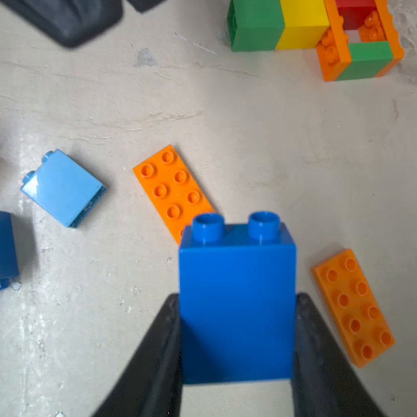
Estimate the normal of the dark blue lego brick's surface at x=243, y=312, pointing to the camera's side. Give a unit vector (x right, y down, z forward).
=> [-0.01, 0.23, -0.97]
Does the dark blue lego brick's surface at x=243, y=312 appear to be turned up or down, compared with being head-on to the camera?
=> Down
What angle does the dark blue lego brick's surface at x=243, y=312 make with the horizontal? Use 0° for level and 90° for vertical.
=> 20 degrees
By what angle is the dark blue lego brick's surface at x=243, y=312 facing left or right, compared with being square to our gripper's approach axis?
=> 6 degrees right
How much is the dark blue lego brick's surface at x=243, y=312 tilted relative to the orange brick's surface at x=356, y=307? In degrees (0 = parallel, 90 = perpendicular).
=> 22 degrees
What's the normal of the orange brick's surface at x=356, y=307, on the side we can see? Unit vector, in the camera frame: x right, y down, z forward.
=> [0.06, -0.13, -0.99]
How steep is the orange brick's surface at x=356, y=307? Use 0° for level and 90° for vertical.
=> 2 degrees
